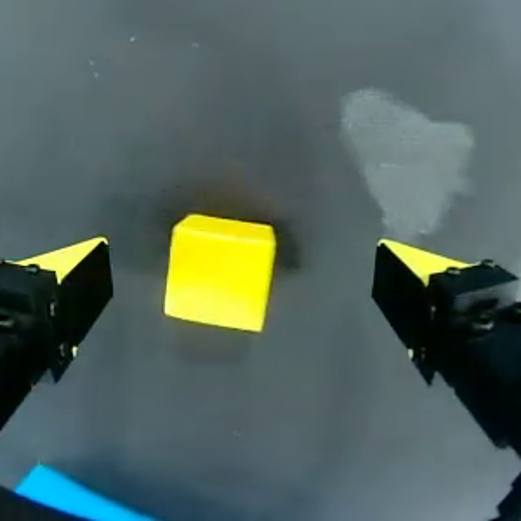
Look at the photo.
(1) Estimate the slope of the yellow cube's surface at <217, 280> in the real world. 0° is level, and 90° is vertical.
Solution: 4°
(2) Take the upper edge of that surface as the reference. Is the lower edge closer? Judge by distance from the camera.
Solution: nope
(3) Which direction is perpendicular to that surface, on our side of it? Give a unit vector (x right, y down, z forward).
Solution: (0.06, 0.25, -0.97)
